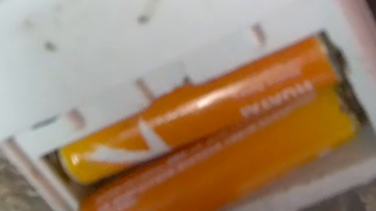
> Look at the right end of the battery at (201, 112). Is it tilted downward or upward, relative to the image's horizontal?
up
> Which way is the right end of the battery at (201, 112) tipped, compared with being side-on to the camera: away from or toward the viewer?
toward
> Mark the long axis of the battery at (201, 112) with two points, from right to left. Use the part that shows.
(332, 54) and (63, 173)
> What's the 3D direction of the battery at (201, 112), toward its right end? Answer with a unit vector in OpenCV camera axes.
[0.87, -0.35, -0.36]
